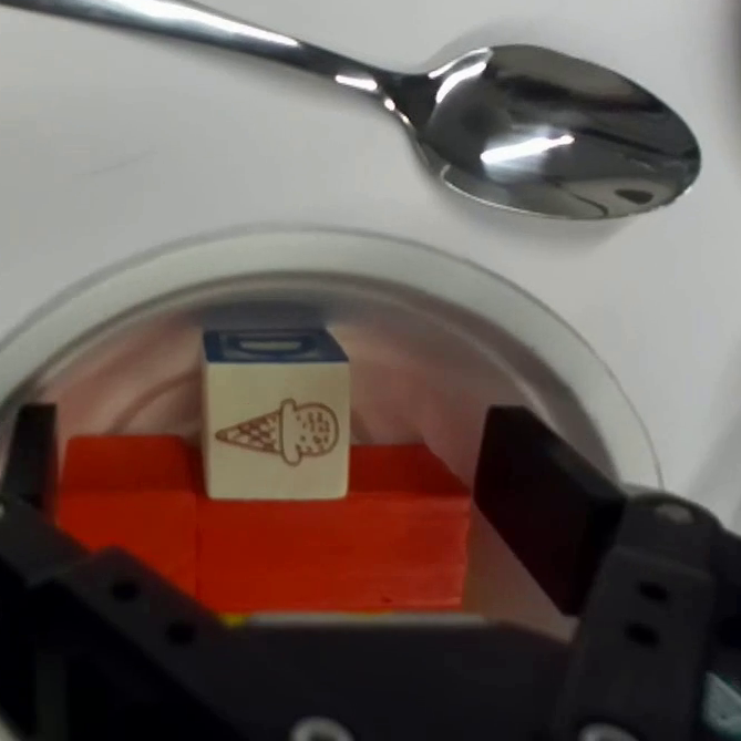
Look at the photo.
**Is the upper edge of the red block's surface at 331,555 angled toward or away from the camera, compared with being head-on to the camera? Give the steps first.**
Normal (right, down, forward): (0.30, 0.20, -0.93)
Result: Toward the camera

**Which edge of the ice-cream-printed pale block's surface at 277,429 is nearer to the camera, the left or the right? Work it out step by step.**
Normal (right, down, forward): (0.27, 0.22, -0.94)
Result: The left edge

